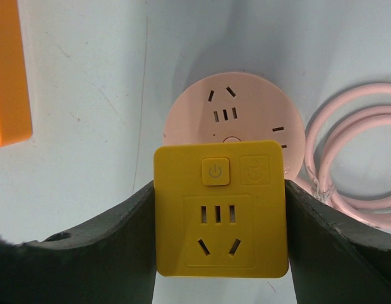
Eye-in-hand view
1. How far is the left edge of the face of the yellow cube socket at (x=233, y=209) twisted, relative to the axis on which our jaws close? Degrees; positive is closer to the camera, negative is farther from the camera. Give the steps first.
Normal (right, down, forward): x=-0.20, y=-0.14, z=-0.97
Line between the fingertips: x=0.99, y=0.00, z=-0.11
Result: -6
